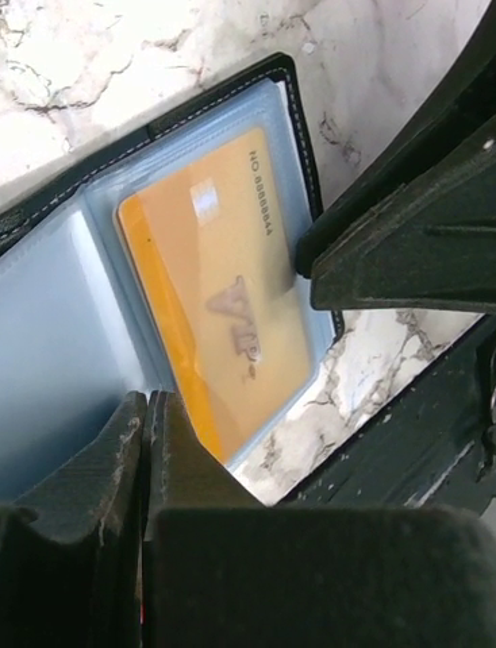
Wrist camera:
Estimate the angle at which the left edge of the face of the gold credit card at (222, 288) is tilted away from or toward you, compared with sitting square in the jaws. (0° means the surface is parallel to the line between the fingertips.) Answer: 41 degrees toward me
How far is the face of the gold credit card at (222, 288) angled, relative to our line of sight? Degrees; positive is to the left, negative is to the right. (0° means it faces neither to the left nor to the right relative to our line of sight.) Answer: -45
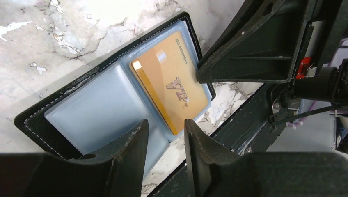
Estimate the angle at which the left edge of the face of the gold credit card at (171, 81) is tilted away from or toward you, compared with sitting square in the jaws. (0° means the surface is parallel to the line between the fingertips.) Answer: 34 degrees toward me
